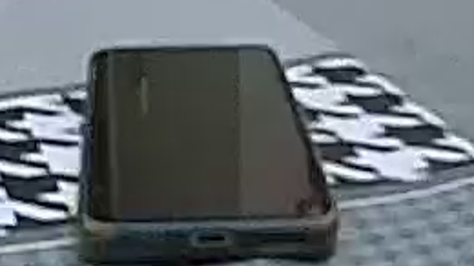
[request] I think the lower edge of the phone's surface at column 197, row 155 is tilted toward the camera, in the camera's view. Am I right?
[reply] yes
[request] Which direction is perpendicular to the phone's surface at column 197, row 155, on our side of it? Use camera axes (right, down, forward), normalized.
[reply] [0.01, -0.92, -0.39]
